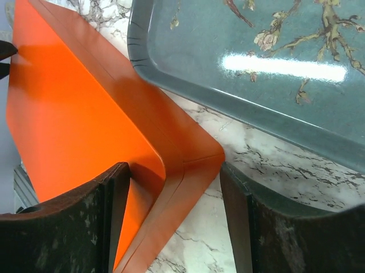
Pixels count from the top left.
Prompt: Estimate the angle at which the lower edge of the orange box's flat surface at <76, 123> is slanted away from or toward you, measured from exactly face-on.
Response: 4° away from me

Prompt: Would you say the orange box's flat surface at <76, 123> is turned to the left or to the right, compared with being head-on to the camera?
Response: to the left

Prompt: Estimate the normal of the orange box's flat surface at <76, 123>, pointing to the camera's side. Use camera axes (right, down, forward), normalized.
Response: [-0.65, 0.06, -0.76]

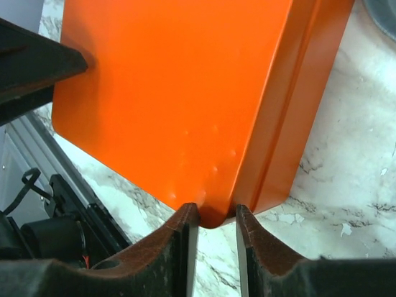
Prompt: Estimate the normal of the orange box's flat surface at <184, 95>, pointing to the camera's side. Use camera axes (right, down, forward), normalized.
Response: [-0.63, -0.01, -0.78]

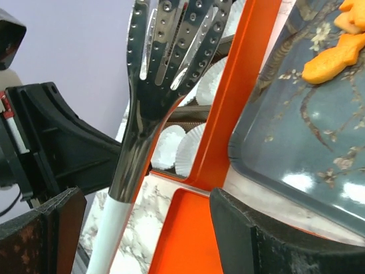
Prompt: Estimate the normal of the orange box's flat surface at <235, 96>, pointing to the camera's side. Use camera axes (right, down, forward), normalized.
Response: [0.61, 0.06, -0.79]

